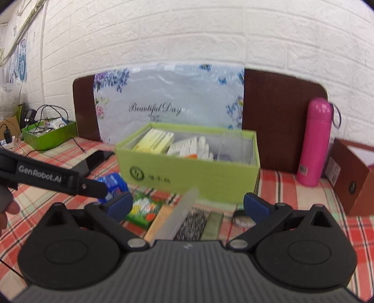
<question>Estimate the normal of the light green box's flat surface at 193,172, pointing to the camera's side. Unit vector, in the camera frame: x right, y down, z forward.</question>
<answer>[-0.31, 0.46, -0.83]</answer>
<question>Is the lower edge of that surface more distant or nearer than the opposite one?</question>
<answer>More distant.</answer>
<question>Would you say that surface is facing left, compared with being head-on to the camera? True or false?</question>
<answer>True.</answer>
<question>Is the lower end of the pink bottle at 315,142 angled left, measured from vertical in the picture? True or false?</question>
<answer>True.</answer>
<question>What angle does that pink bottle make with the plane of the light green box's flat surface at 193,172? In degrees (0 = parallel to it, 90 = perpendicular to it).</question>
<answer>10 deg.</answer>
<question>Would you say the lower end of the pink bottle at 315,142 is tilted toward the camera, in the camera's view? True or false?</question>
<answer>False.</answer>
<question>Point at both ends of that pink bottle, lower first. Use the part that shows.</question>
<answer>306,185 and 319,97</answer>
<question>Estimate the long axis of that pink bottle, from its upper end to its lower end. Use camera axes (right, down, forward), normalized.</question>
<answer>[0.02, 0.95, 0.32]</answer>
